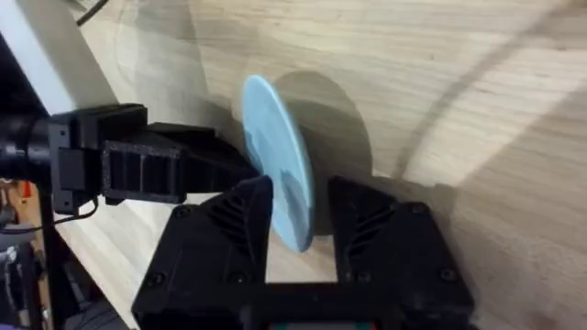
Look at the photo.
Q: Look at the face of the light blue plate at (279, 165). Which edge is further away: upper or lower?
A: the lower edge
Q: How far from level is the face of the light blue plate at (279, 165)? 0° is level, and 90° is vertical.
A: 30°
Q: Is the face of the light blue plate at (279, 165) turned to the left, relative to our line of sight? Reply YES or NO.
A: YES
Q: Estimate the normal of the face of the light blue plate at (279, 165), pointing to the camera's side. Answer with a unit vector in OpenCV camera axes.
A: x=-0.92, y=0.24, z=-0.30
